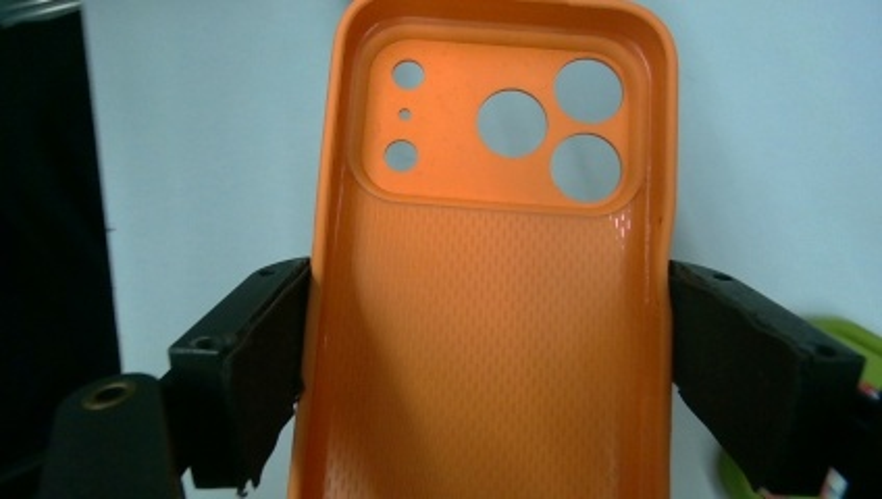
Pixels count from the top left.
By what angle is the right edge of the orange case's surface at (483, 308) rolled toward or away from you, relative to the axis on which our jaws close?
1° toward me

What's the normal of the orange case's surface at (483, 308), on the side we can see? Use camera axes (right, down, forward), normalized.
[-0.01, -0.14, -0.99]

